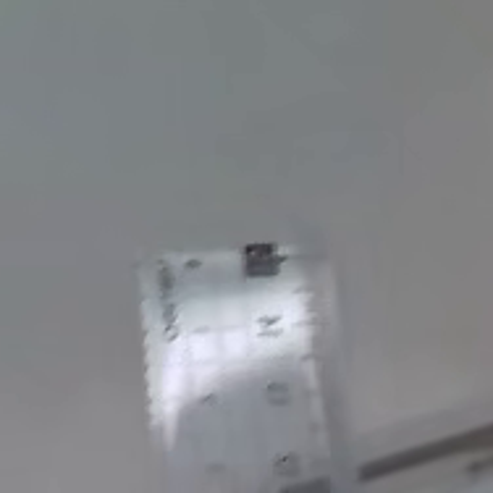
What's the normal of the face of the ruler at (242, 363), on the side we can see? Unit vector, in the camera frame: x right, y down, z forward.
x=0.13, y=-0.29, z=-0.95

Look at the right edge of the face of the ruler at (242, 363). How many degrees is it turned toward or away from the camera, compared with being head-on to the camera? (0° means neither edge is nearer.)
8 degrees away

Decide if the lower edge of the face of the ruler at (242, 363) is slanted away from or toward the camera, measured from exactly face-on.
Toward

